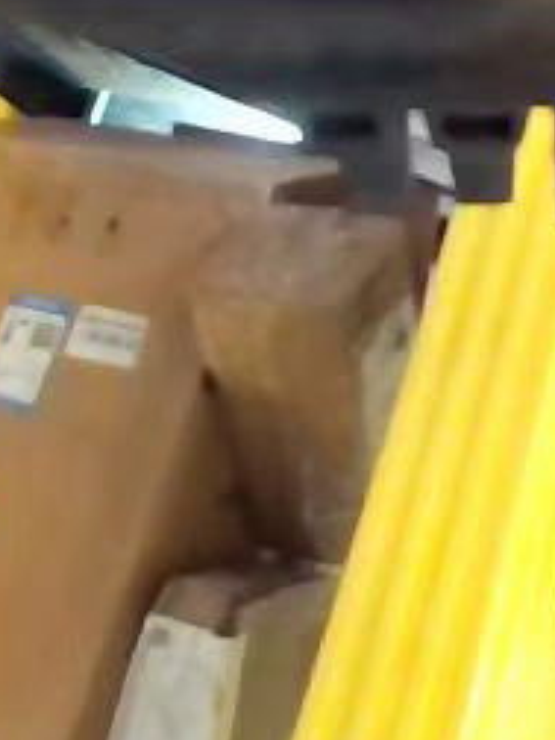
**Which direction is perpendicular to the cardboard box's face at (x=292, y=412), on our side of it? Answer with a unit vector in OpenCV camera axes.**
x=-0.44, y=0.56, z=-0.71

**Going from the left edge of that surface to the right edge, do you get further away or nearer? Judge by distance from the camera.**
Nearer.

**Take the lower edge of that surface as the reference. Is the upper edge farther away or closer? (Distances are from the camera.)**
Closer.

